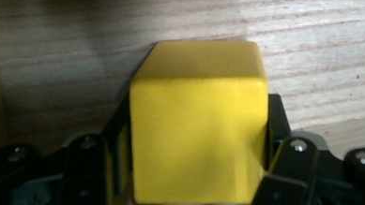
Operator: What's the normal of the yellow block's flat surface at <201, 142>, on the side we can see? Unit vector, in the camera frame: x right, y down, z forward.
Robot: (-0.08, 0.38, -0.92)
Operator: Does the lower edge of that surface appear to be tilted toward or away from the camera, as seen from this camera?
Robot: Away from the camera.
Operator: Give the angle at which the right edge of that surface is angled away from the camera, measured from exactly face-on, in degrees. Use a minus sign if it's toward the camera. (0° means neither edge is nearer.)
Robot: -2
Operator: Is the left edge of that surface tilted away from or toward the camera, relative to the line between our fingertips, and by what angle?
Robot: Toward the camera by 2 degrees.
